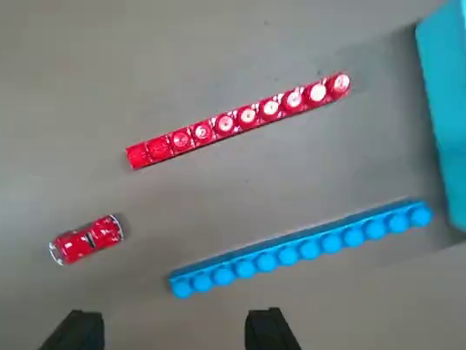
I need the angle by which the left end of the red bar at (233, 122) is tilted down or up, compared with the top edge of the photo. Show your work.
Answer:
Ends: left (128, 160); right (350, 80)
Result: down by 20 degrees
